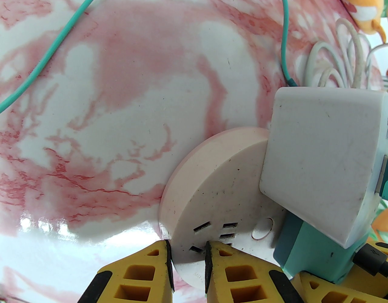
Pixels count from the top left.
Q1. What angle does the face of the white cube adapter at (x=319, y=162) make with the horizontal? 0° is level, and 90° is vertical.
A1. 88 deg

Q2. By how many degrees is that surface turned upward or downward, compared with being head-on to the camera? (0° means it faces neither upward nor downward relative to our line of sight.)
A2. 3 deg down

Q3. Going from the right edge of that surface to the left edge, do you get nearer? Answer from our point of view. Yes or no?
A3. no

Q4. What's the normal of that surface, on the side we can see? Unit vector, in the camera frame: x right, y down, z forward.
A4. (-0.90, 0.01, -0.44)

